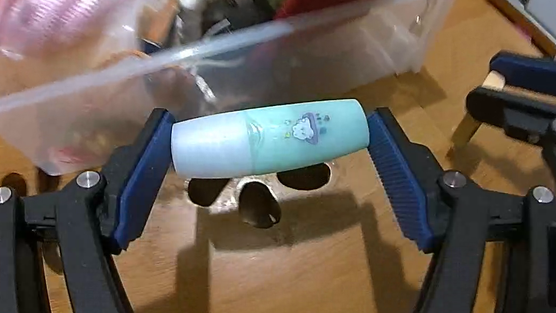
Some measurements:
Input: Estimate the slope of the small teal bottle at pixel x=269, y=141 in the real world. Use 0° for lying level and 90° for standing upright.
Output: 1 degree.
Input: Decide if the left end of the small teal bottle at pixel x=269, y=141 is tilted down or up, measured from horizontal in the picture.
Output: Down.
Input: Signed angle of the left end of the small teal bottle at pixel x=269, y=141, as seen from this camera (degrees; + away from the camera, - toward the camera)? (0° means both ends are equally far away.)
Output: -6
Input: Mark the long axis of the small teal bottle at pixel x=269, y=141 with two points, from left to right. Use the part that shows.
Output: x=171, y=153 and x=366, y=122
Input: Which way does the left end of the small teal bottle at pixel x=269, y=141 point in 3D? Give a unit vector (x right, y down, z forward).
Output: (-0.98, 0.17, -0.12)
